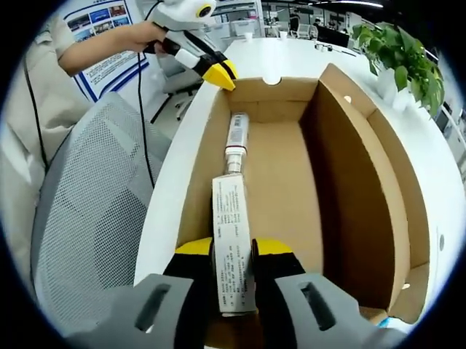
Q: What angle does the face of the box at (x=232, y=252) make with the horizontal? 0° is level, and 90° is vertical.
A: 8°
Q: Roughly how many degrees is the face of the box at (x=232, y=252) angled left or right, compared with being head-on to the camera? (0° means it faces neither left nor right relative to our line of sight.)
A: Left by 4°
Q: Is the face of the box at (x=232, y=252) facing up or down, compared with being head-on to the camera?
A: Up
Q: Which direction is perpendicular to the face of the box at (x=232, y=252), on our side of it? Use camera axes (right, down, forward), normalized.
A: (-0.06, -0.62, -0.78)
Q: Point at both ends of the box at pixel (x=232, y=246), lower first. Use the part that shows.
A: (x=236, y=315) and (x=229, y=174)
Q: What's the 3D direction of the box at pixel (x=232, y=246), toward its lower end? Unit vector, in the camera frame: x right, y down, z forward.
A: (0.05, 0.80, -0.60)
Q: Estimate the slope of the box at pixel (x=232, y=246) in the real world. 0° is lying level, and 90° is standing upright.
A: 4°
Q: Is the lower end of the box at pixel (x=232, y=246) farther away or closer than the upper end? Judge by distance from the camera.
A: Closer
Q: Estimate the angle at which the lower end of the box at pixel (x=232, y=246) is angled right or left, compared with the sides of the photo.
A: Right by 3°
